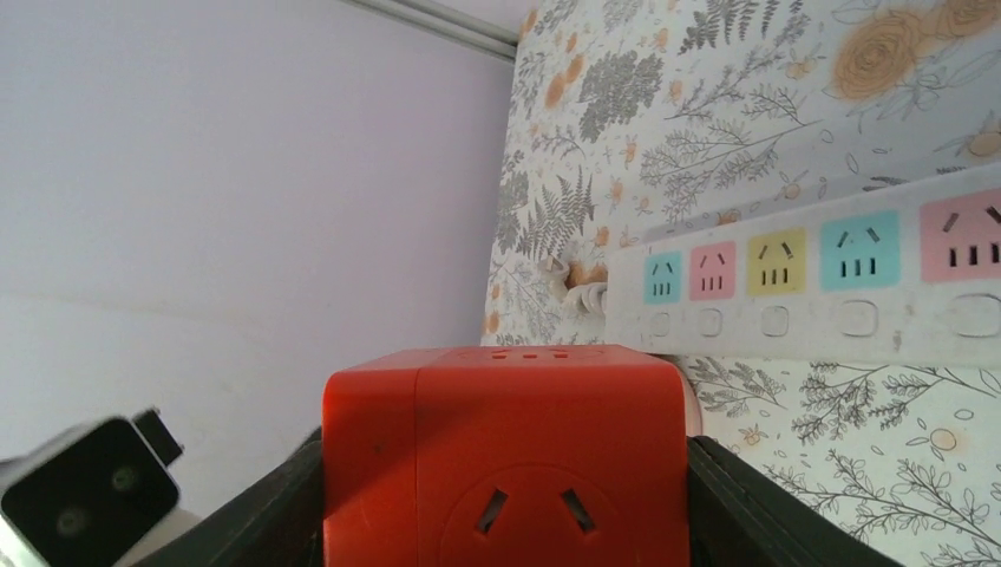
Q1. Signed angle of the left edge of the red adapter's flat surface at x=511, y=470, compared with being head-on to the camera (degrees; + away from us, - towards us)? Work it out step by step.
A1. Normal (right, down, forward): x=-0.01, y=-0.10, z=-0.99
Result: -1

